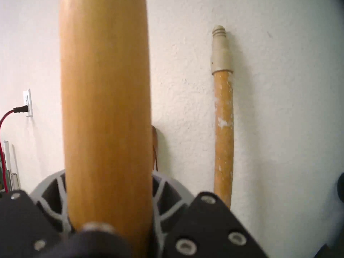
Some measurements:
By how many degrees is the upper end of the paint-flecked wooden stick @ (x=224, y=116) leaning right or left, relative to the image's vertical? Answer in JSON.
{"direction": "left", "degrees": 2}
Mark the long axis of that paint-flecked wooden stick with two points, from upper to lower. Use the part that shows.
(x=216, y=25) and (x=222, y=206)
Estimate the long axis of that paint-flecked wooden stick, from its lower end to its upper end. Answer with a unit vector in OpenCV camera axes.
(0.01, -1.00, 0.04)
